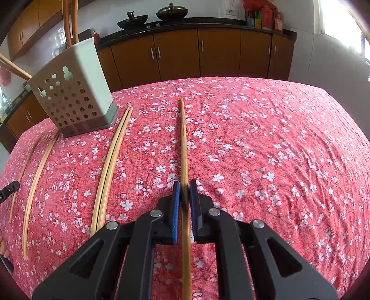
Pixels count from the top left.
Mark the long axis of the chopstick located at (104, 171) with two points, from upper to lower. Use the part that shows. (128, 107) and (92, 237)
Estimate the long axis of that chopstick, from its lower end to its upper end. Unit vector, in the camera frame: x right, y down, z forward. x=-0.05, y=-0.76, z=0.64
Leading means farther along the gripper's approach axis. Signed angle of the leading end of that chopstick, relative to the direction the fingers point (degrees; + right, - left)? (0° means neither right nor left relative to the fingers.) -4
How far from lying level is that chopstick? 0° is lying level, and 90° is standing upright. 0°
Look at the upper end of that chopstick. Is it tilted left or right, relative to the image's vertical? right
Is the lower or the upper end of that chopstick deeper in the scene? upper
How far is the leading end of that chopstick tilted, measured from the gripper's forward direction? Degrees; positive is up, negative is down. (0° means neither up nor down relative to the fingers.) 35
